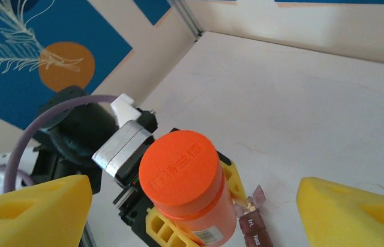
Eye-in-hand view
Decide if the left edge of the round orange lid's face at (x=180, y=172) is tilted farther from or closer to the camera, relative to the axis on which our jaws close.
Farther from the camera
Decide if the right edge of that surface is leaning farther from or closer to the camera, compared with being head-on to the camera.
Closer to the camera
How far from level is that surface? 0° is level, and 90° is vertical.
22°
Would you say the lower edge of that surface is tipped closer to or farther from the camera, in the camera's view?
Closer to the camera
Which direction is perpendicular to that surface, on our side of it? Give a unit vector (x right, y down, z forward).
[-0.14, -0.58, -0.80]
